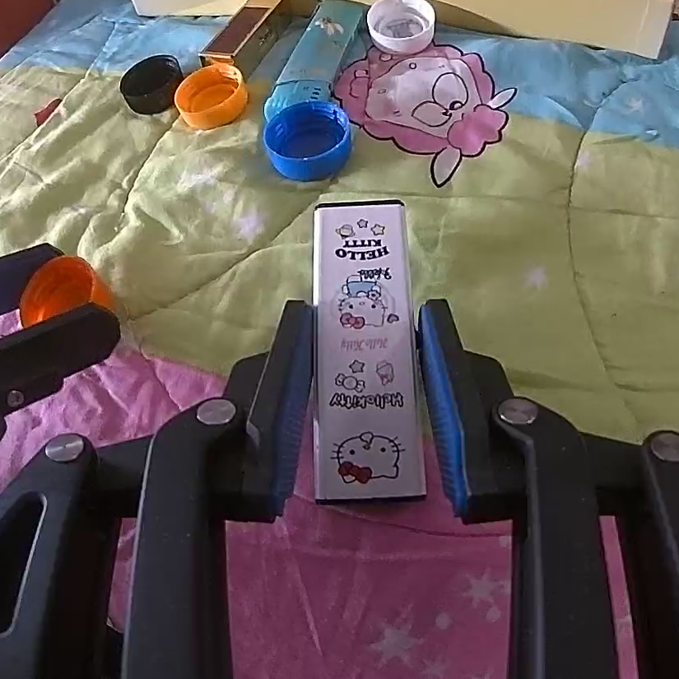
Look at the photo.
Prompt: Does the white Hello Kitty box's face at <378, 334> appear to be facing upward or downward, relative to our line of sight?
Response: Upward

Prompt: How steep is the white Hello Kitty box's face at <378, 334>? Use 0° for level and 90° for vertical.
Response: 12°

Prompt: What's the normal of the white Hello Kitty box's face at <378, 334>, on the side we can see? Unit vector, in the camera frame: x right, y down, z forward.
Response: (-0.15, -0.22, -0.96)

